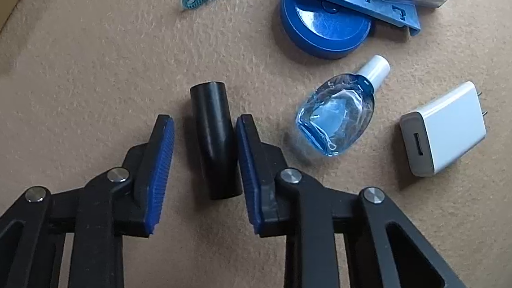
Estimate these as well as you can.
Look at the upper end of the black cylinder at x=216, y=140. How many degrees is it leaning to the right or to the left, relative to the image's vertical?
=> left by 9°
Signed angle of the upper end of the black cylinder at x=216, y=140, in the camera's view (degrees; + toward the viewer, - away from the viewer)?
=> 3
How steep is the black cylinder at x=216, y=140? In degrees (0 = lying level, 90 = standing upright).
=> 4°
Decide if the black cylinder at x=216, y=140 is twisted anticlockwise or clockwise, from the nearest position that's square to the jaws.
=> anticlockwise
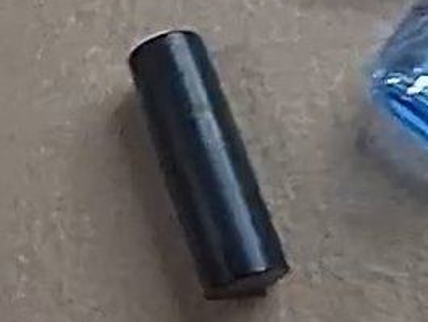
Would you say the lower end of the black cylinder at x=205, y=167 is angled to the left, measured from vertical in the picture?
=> no
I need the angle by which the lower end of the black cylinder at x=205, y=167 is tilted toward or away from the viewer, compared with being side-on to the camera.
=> toward by 16°
